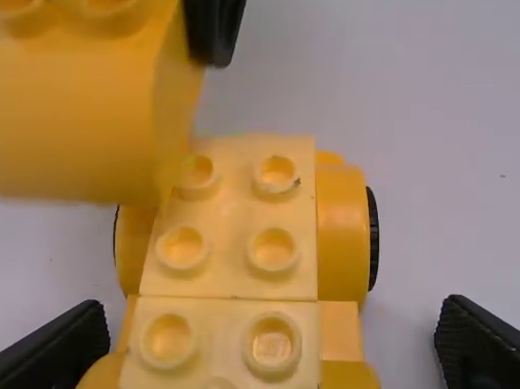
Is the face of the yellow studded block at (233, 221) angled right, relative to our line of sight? Nope
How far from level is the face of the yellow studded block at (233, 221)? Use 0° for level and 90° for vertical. 3°
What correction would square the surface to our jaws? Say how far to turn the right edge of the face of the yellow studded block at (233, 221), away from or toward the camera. Turn it away from the camera by 3°
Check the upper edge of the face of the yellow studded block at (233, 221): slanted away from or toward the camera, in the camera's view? Away
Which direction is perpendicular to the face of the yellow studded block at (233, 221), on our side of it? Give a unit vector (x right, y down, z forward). (-0.09, -0.49, -0.87)
